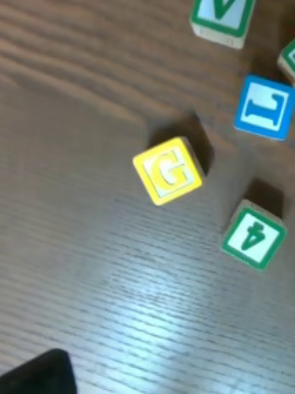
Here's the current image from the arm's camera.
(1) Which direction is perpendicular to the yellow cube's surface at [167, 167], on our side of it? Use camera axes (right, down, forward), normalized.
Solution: (-0.21, 0.19, -0.96)
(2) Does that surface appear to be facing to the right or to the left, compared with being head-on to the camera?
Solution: to the left
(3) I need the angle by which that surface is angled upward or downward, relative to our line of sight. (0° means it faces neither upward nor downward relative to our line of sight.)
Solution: 7 degrees downward
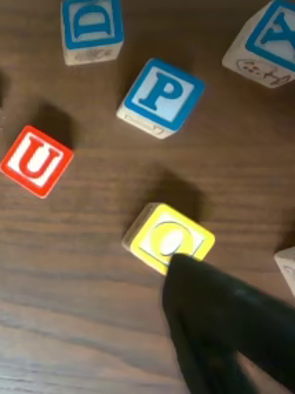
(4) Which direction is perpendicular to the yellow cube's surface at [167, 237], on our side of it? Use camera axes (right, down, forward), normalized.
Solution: (0.16, -0.01, -0.99)
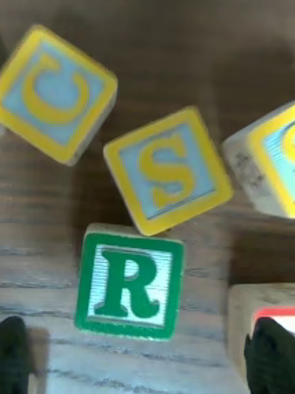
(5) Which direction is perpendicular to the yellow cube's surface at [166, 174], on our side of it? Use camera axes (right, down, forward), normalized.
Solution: (0.10, 0.02, -0.99)
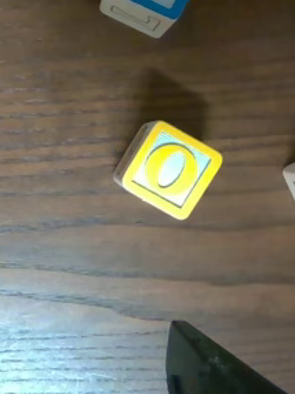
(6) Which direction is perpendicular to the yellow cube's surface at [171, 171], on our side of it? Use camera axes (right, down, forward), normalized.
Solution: (0.17, 0.13, -0.98)
